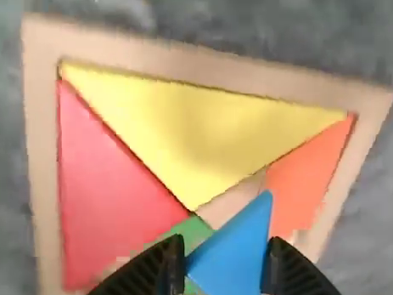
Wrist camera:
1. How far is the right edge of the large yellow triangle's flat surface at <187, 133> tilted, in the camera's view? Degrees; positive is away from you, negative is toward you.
-2
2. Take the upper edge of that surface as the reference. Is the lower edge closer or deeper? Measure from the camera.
Deeper
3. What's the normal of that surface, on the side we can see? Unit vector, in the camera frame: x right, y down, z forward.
x=-0.01, y=0.48, z=-0.88
